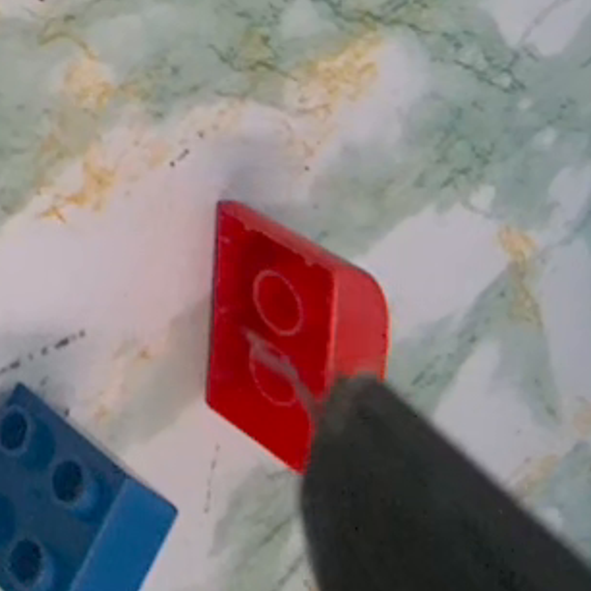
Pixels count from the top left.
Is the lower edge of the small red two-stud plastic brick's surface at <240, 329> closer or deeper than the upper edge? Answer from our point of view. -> Deeper
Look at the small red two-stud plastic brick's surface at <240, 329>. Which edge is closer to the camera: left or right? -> Right
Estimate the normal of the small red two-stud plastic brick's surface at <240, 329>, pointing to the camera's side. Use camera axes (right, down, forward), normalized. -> [-0.67, 0.18, -0.72]
